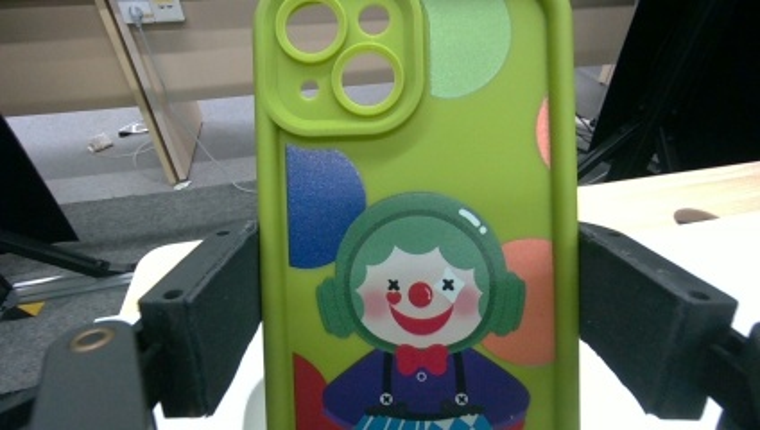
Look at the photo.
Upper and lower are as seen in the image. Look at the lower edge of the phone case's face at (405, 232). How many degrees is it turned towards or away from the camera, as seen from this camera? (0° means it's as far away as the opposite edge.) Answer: 3 degrees away
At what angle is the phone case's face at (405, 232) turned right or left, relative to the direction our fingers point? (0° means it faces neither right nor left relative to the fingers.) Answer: 2 degrees left
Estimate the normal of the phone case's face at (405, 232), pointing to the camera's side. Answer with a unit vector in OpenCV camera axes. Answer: [-0.03, 0.01, -1.00]
